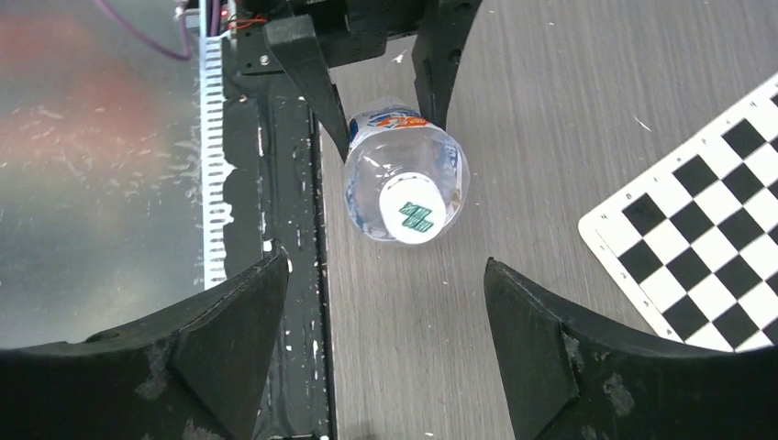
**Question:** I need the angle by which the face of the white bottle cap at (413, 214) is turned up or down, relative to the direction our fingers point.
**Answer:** 32° up

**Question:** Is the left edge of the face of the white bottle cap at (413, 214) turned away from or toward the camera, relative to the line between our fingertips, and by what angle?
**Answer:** 4° toward

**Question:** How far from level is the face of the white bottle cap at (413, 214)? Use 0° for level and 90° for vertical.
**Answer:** 27°

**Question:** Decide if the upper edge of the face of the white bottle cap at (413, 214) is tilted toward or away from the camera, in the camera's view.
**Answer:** Toward

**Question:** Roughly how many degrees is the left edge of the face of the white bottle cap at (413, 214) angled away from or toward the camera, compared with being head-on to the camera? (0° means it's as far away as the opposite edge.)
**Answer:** 8° toward

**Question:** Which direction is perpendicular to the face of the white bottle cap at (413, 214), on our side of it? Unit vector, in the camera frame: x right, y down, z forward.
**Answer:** (0.07, 0.32, -0.94)

